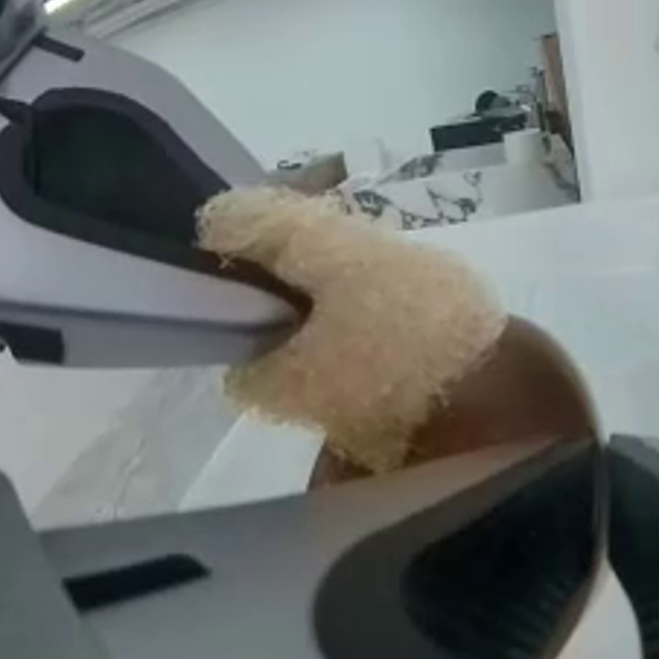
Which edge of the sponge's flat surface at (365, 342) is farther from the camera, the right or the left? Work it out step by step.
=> Normal (right, down, forward): (-0.21, 0.58, -0.79)
Result: left
